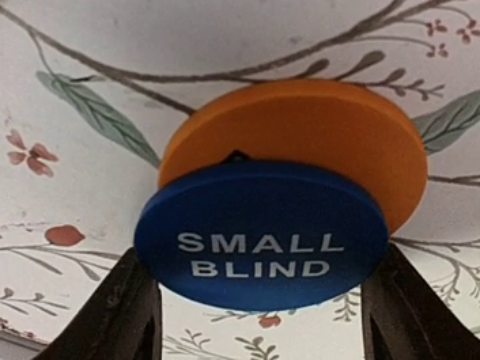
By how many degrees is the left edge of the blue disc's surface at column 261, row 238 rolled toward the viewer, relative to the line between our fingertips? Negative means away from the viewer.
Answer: 0
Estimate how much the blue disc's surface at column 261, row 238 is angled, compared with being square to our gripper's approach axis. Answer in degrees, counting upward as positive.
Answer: -2
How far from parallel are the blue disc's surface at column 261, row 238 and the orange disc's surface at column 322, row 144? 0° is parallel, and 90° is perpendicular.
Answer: 1°
